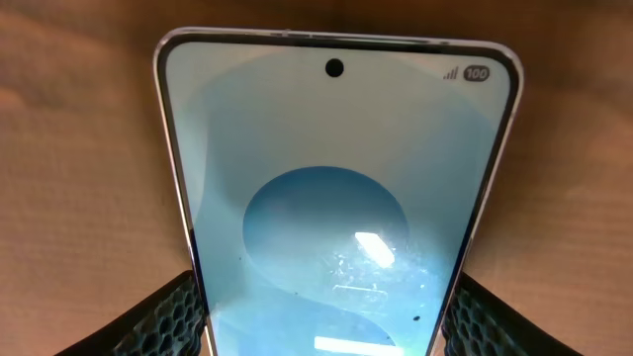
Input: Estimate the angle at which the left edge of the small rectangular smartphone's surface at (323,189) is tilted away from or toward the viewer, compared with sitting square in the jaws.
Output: 3° away from the viewer
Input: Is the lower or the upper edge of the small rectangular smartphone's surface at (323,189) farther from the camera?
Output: the lower edge
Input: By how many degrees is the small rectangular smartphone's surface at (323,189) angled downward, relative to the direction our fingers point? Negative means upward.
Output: 1
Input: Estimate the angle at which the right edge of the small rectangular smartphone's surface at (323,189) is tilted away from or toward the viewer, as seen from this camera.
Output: 3° toward the viewer
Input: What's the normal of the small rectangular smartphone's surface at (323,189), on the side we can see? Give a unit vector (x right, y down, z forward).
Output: x=-0.07, y=0.45, z=-0.89
